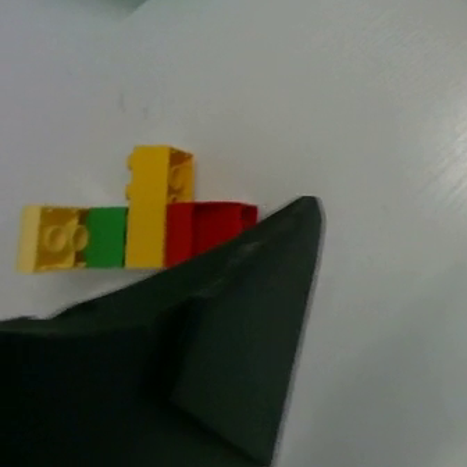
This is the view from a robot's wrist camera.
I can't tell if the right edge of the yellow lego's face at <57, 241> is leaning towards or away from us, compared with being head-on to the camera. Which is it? away
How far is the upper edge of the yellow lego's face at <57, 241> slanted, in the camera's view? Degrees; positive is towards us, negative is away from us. -1
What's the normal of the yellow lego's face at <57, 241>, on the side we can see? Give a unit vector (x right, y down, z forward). (0.92, -0.03, -0.40)
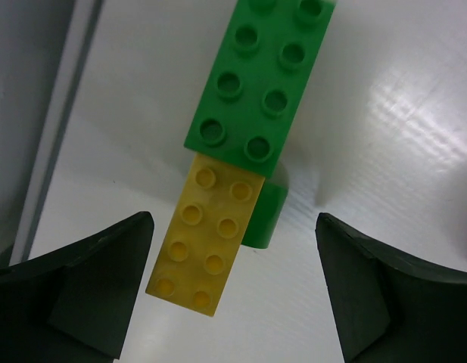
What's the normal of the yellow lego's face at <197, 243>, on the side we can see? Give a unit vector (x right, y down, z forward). (-0.02, 0.05, -1.00)
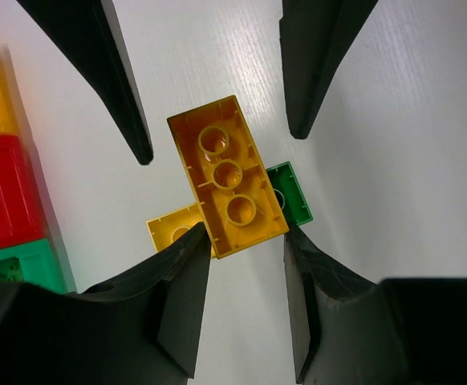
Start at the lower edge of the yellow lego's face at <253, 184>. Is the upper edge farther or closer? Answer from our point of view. farther
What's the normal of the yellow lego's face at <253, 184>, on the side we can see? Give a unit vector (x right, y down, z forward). (-0.02, -0.19, -0.98)
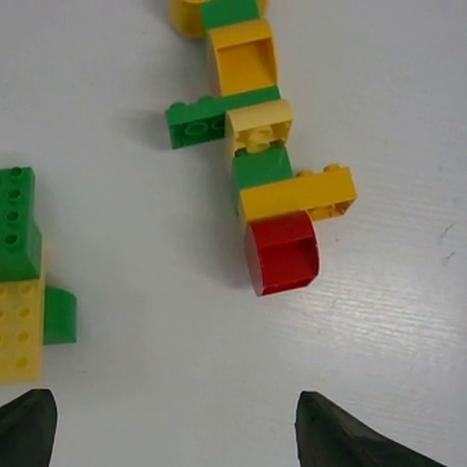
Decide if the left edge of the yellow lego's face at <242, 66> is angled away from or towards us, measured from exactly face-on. towards
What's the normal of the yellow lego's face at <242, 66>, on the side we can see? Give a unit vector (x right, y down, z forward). (0.17, 0.12, -0.98)
